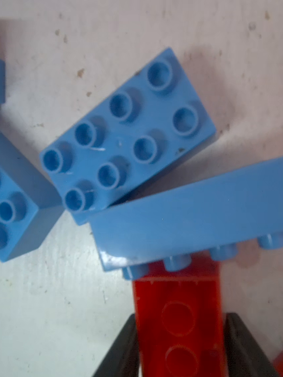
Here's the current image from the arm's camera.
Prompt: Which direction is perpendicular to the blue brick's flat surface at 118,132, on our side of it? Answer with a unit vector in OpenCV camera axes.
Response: [-0.35, 0.07, -0.93]

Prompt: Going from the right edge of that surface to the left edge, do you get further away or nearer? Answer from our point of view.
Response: Further away

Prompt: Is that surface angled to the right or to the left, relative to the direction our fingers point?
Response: Left

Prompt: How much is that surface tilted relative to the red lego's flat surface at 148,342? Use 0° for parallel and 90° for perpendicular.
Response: 11°

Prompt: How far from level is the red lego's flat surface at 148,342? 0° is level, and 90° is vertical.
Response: 11°

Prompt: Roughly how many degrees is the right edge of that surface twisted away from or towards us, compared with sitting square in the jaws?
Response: Towards by 1°

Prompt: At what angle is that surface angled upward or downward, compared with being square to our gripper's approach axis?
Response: Up by 25°

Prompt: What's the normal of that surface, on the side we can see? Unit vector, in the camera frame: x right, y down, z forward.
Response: [-0.18, 0.00, -0.98]

